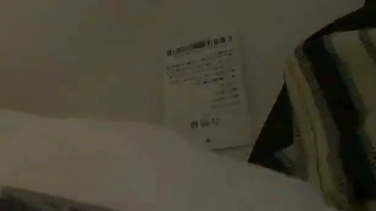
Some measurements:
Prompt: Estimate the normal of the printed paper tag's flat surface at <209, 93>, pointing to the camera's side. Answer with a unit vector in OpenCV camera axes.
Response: (-0.27, -0.64, -0.72)

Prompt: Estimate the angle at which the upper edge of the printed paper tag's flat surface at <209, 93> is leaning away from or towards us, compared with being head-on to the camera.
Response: 42 degrees away from us

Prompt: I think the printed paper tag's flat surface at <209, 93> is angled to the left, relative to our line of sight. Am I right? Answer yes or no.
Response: yes

